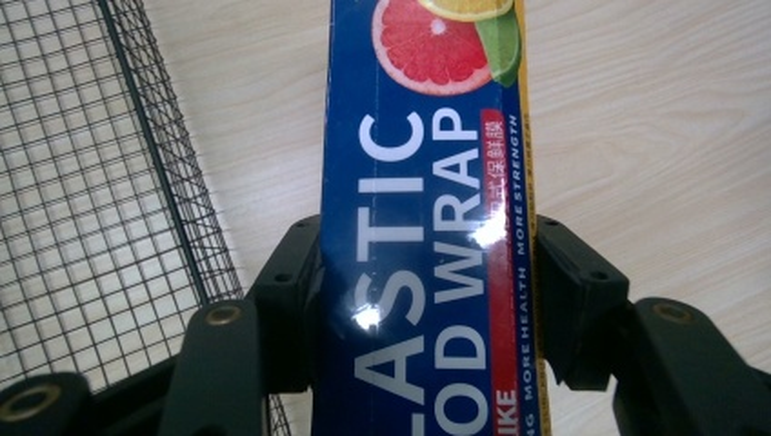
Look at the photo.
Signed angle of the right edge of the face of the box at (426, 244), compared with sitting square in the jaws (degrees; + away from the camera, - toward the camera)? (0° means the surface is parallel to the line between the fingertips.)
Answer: -3
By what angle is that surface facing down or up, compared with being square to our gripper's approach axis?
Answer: 30° up
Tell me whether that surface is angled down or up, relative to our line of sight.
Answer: up
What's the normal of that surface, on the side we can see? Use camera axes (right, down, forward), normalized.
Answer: [-0.06, -0.21, -0.97]
